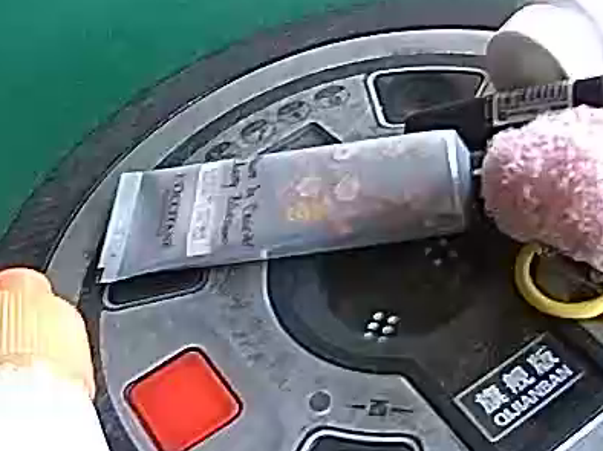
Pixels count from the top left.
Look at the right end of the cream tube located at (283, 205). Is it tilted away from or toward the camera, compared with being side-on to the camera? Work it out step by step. Ends: right (475, 181); left (90, 232)
Axis, left to right (right, down, forward): x=0.93, y=-0.11, z=-0.34
Result: toward
